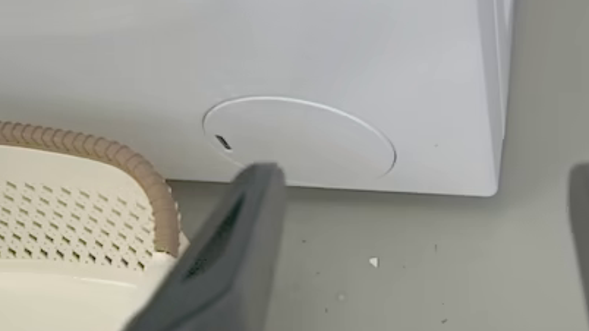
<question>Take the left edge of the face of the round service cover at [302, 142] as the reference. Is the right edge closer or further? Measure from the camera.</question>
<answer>closer</answer>
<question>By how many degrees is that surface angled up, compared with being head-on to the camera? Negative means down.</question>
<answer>-62</answer>
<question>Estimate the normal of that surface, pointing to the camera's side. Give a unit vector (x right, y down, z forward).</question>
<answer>[-0.19, 0.88, -0.43]</answer>
